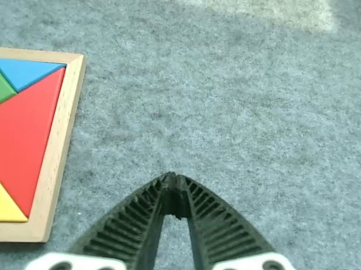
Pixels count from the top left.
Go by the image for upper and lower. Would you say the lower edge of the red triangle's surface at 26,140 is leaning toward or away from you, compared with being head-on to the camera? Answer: toward
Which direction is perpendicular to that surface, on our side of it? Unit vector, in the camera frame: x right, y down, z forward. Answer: (0.10, -0.37, -0.92)
